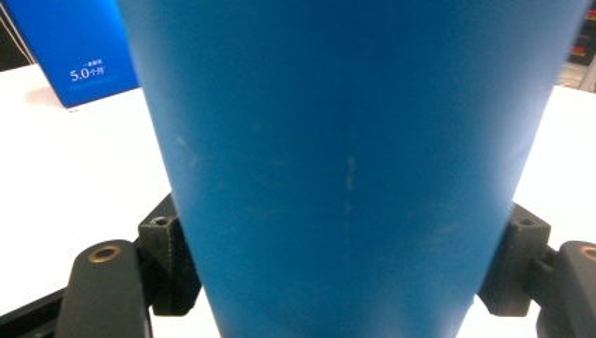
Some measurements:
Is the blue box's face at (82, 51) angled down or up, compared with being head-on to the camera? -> Down.
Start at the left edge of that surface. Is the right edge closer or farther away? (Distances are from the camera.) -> Farther away.
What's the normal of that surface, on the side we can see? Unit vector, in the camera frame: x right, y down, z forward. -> x=0.64, y=0.45, z=-0.62
